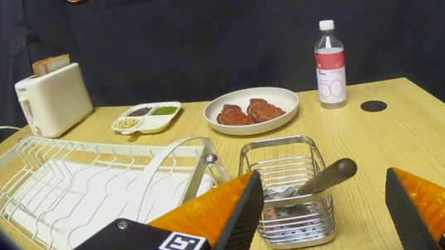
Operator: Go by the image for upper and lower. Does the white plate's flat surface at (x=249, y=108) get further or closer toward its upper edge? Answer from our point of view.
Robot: Further
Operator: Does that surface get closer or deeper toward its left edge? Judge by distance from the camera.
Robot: Deeper
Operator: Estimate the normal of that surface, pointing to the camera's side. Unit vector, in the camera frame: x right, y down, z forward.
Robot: (-0.24, -0.86, -0.46)
